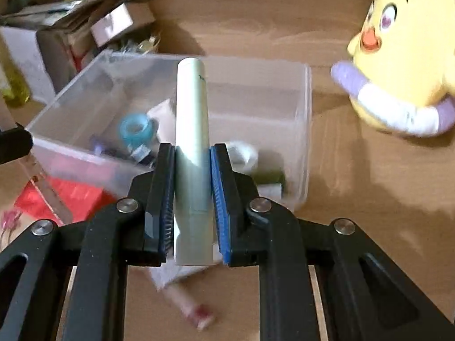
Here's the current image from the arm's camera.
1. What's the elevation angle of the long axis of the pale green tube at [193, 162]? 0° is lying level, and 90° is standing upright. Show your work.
Ends: upper [190, 58]; lower [195, 266]
Axis, lower to upper (right, down, forward): [-0.08, -0.97, 0.25]
Up: [-0.05, -0.59, -0.81]
Result: 22°
